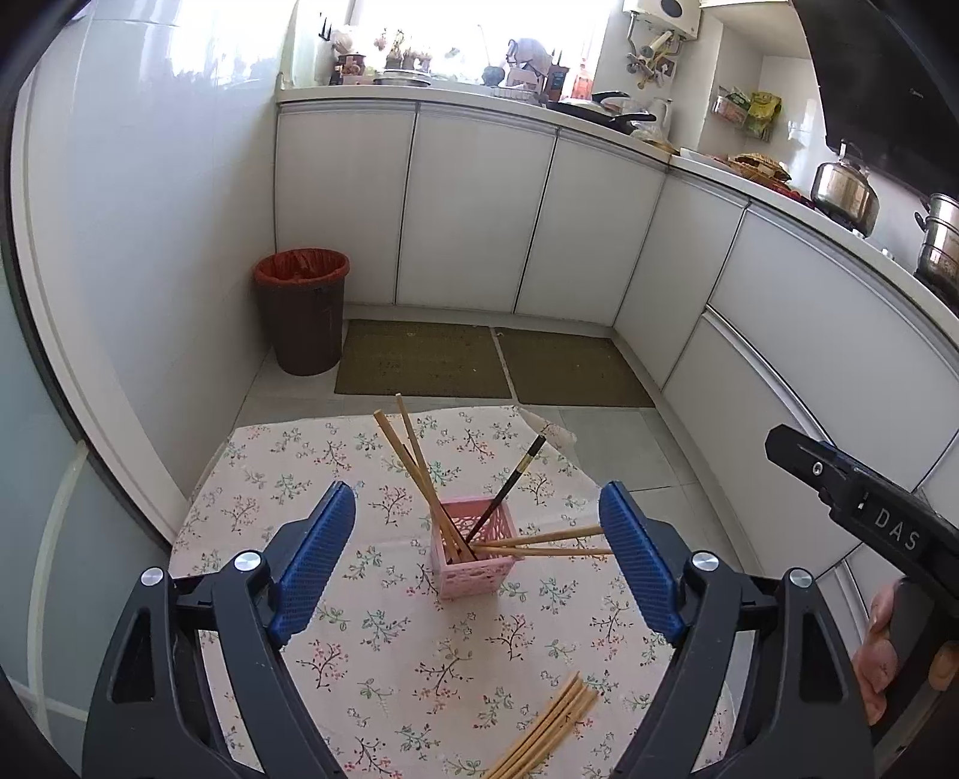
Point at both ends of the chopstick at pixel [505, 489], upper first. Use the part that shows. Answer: [543, 435] and [466, 542]
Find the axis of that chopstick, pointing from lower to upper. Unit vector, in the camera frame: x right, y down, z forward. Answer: [0.54, -0.83, -0.10]
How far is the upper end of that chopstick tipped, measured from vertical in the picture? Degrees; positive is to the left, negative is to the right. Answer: -36
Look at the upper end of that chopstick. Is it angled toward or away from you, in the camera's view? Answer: toward
